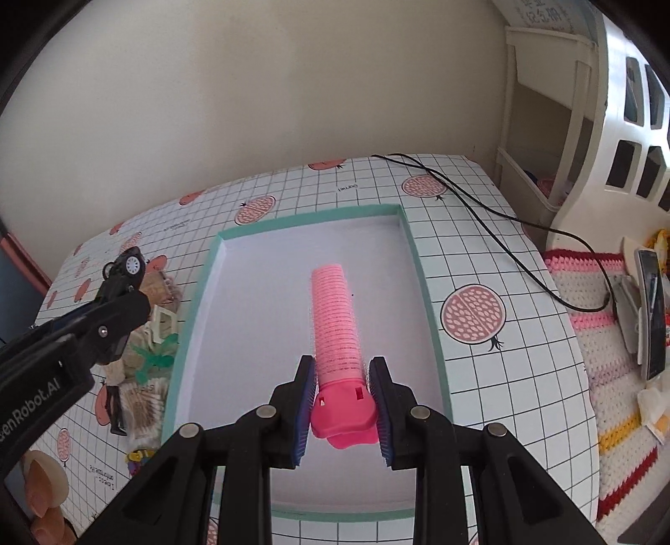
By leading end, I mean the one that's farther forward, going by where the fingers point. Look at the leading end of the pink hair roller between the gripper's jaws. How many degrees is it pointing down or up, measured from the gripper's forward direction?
26 degrees up
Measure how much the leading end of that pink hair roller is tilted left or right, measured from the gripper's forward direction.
7 degrees left
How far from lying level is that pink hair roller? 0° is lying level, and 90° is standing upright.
13 degrees
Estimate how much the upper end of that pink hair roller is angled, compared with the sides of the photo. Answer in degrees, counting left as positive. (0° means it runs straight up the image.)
8
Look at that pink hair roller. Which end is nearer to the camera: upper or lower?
the lower end
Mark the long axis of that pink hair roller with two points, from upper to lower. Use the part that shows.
326,265 and 350,447
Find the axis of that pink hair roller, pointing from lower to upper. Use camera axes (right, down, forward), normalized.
(-0.10, -0.59, 0.80)
